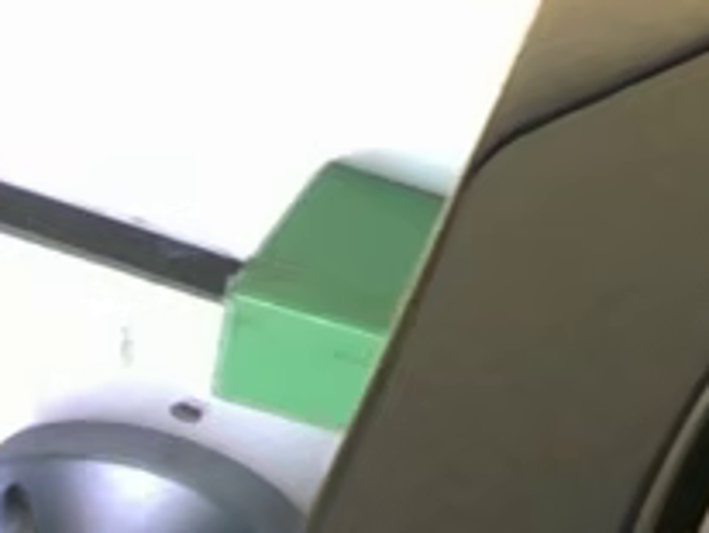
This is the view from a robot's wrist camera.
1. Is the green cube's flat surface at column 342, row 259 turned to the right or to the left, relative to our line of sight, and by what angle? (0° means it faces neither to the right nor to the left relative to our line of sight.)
Right by 1°.
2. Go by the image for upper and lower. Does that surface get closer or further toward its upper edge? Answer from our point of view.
Further.
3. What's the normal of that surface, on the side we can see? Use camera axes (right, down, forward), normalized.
x=0.01, y=-0.59, z=-0.81
